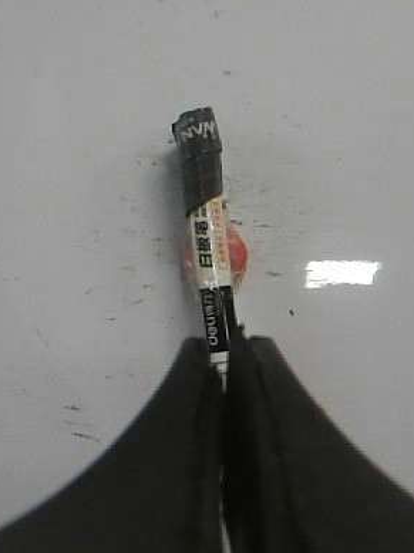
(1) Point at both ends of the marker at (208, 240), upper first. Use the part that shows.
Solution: (192, 109) and (225, 373)
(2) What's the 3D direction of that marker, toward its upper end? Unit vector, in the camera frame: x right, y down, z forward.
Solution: x=-0.12, y=-0.99, z=0.06
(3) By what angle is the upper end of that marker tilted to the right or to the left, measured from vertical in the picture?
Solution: 7 degrees left
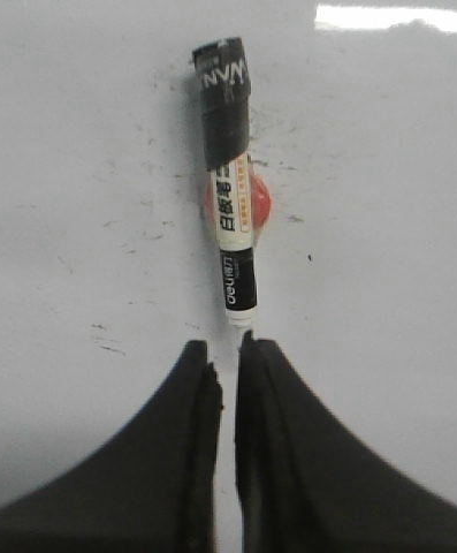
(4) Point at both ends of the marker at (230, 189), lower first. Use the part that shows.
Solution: (241, 330) and (219, 39)
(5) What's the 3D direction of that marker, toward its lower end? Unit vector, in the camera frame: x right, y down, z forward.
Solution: x=0.08, y=0.91, z=0.40
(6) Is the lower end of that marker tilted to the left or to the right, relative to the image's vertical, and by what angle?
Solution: 4 degrees right
